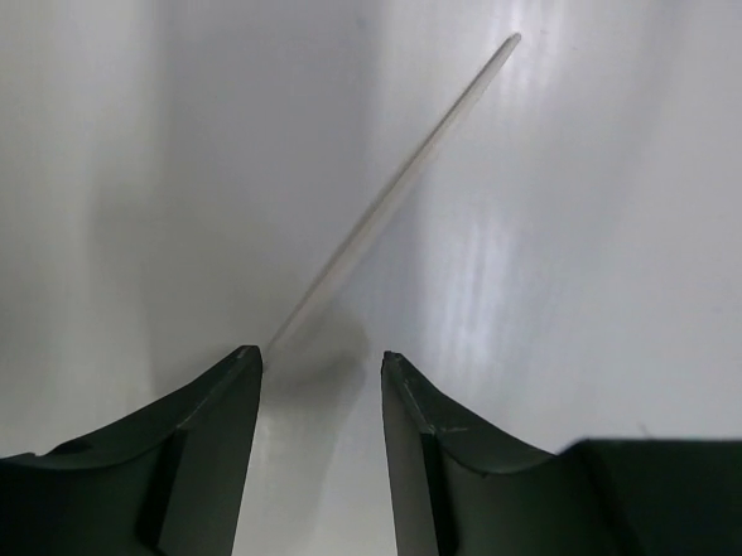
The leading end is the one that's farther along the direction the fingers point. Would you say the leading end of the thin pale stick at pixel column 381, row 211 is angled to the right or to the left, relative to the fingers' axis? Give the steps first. Ends: upper column 516, row 32; lower column 264, row 365
Axis, lower to upper (right, down, forward): x=0.61, y=-0.79, z=-0.01
Fingers: x=-0.03, y=-0.73, z=0.68
Result: Right.
